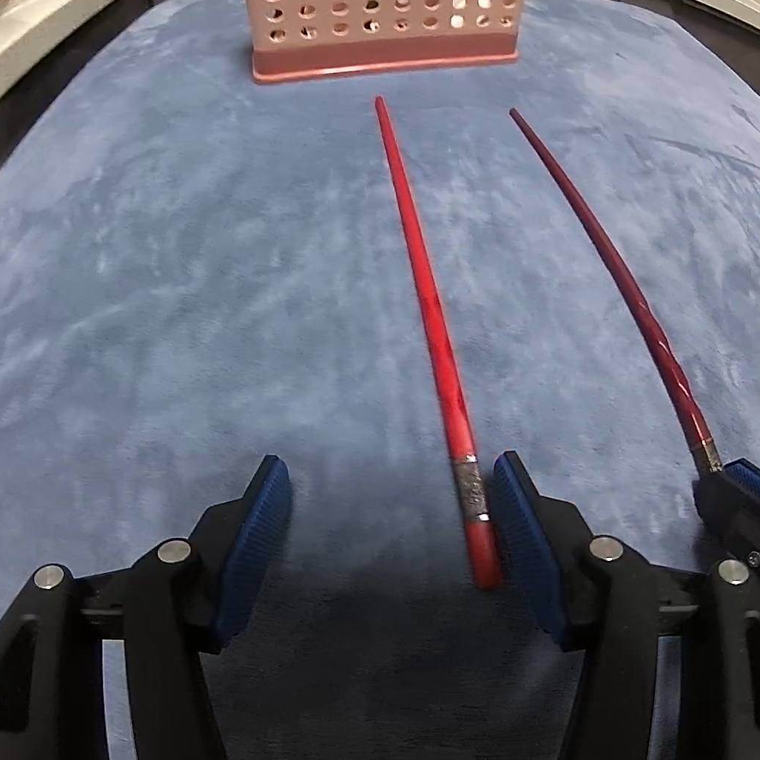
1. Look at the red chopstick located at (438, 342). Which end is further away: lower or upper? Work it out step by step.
Ends: upper (378, 97); lower (489, 589)
Axis, lower to upper (right, down, forward): [-0.13, -0.90, 0.42]
Result: upper
